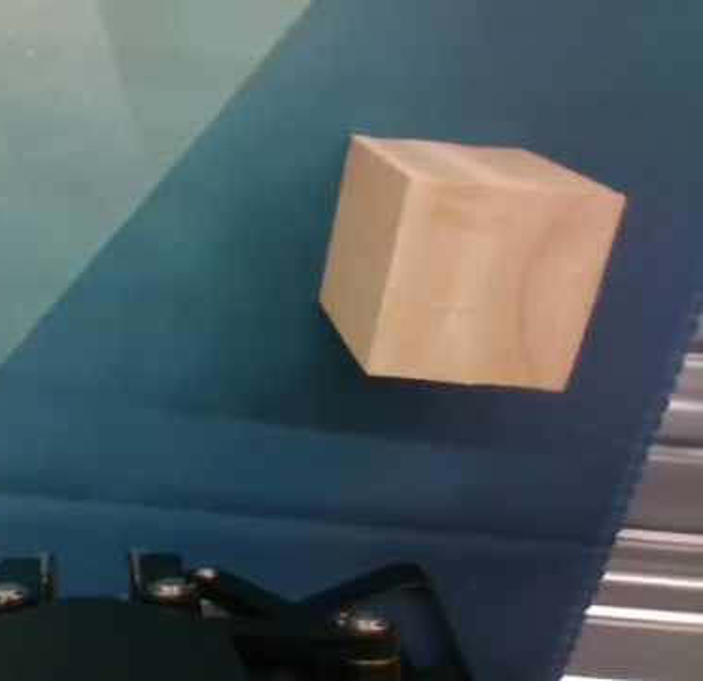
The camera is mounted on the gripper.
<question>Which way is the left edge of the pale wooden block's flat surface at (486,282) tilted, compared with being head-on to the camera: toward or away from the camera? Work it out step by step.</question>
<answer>Normal (right, down, forward): (0.26, 0.37, -0.89)
Result: toward</answer>
